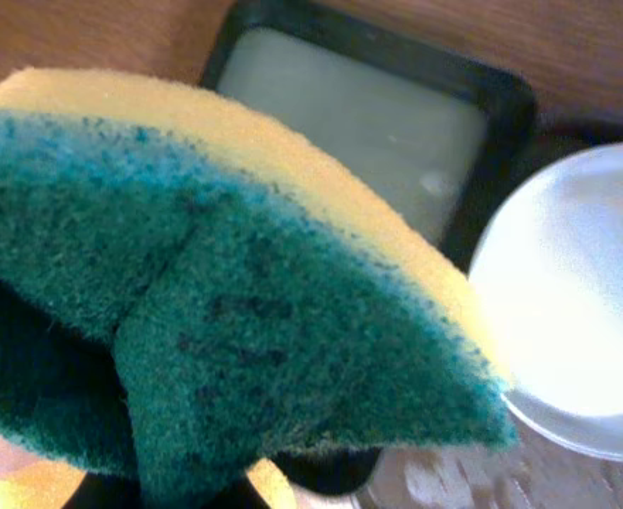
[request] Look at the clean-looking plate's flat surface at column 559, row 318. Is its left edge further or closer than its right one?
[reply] Closer
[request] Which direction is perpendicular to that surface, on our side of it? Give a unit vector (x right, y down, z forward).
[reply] [0.19, 0.03, -0.98]
